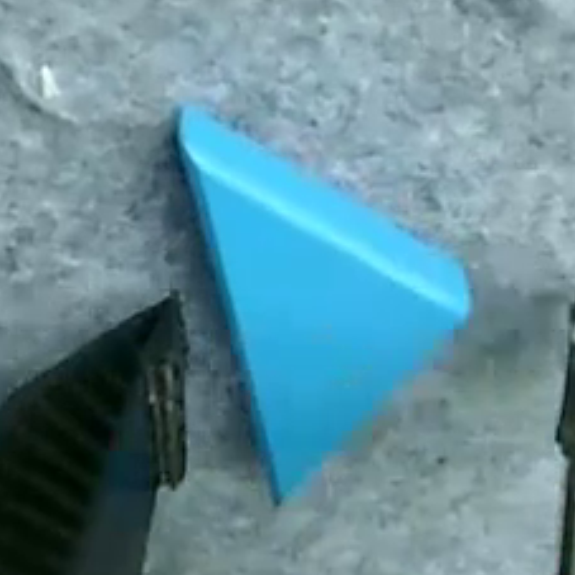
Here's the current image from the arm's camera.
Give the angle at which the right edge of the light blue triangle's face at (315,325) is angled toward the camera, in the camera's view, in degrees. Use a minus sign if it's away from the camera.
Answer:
-4
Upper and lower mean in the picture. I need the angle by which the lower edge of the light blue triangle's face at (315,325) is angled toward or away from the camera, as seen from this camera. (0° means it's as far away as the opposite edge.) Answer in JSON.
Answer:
{"direction": "away", "degrees": 38}
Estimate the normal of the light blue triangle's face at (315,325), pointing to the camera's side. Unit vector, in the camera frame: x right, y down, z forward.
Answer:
x=0.03, y=0.58, z=-0.81
